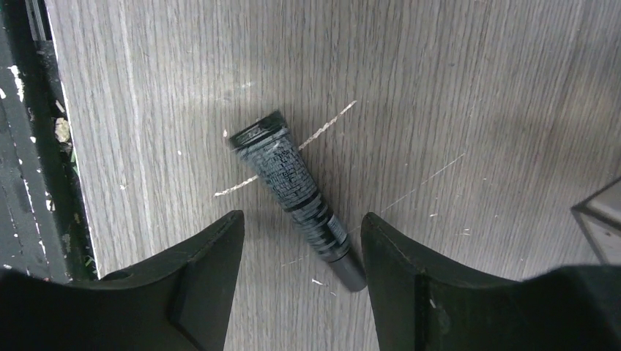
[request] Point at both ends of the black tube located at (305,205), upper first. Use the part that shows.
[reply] (252,123) and (360,290)
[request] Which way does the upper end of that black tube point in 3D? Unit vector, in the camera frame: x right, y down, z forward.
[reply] [-0.49, -0.80, -0.36]
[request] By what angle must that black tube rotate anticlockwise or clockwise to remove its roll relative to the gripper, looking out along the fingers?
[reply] turn it 32 deg clockwise
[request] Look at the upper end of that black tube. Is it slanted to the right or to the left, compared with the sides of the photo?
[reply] to the left
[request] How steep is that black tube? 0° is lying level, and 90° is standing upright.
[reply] 3 deg
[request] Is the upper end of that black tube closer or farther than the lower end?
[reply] closer
